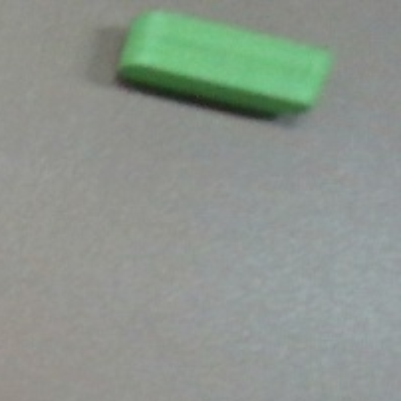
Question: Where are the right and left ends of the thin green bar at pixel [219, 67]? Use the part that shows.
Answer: [323, 88] and [124, 47]

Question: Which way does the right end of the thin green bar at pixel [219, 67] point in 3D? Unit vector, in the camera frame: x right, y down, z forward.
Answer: (0.89, 0.28, 0.37)

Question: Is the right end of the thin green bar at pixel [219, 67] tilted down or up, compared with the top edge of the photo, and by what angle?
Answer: down by 12 degrees

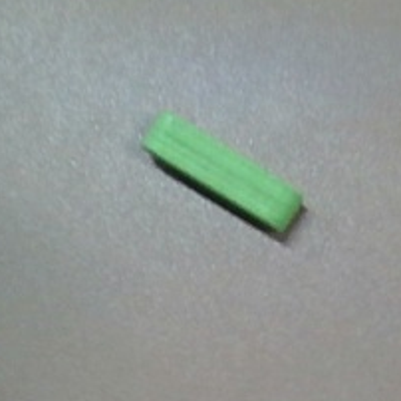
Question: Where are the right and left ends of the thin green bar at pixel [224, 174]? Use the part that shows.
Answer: [295, 218] and [149, 127]

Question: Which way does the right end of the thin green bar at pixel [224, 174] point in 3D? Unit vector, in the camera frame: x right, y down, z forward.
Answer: (0.81, 0.49, -0.31)

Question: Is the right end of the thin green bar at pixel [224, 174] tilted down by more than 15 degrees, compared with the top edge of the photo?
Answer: yep

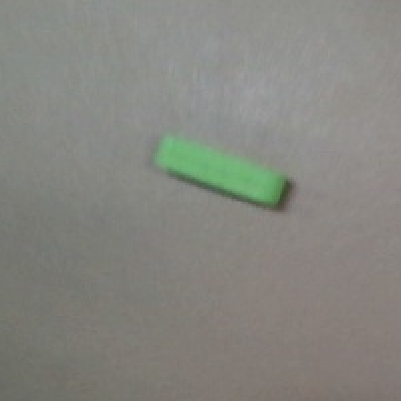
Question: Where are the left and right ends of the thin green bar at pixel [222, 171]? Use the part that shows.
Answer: [157, 149] and [284, 193]

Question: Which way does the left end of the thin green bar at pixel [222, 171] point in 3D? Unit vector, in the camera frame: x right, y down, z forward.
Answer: (-0.88, -0.31, 0.37)

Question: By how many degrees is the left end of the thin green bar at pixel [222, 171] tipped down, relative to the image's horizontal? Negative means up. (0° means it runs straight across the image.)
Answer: -19

